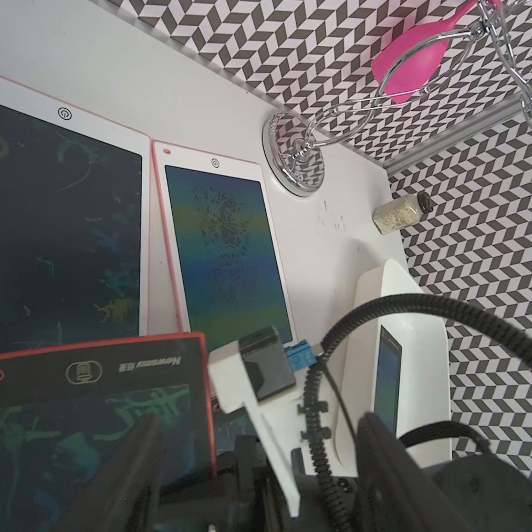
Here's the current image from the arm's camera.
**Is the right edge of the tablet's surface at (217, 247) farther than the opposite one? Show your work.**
Normal (right, down, forward): [0.71, -0.24, -0.67]
Result: Yes

